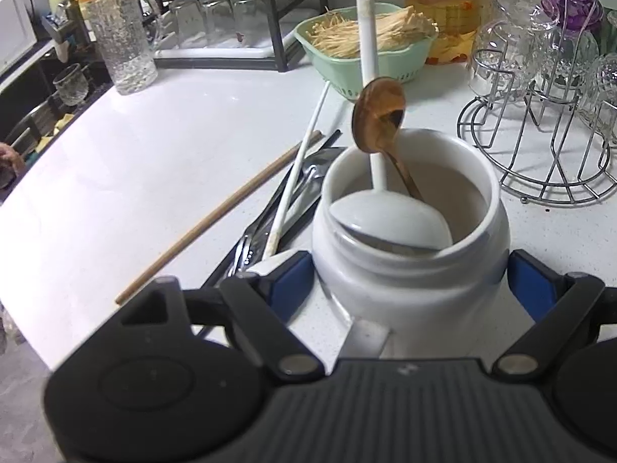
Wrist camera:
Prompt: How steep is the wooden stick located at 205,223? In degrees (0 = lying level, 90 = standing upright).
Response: 1 deg

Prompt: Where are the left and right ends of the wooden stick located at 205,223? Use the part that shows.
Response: 116,304 and 301,146

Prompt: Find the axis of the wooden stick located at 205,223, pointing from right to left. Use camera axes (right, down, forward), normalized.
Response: x=-0.70, y=0.65, z=-0.29

